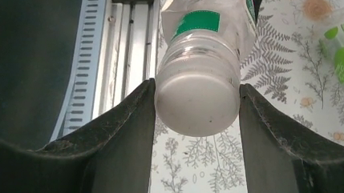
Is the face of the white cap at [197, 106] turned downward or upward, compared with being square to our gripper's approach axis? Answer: Upward
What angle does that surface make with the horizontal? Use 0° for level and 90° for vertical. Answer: 50 deg
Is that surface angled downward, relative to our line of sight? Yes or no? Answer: Yes
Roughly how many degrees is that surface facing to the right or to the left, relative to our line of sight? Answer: 2 deg to the left
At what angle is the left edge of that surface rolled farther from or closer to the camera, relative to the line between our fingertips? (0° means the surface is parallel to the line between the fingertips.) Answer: 0 deg
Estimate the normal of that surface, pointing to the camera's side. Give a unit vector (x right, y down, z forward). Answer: (-0.09, 0.60, -0.79)
